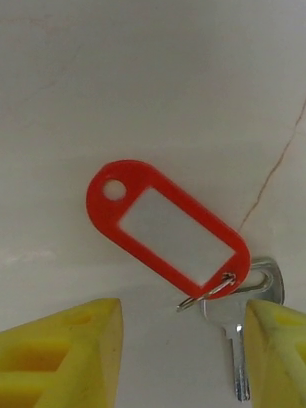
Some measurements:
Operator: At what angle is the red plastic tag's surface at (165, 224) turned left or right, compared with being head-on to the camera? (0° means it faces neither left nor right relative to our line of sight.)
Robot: Right by 2°.
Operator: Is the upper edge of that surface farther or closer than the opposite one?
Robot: Closer.
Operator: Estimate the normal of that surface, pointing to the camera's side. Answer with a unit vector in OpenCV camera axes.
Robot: (0.00, 0.39, -0.92)
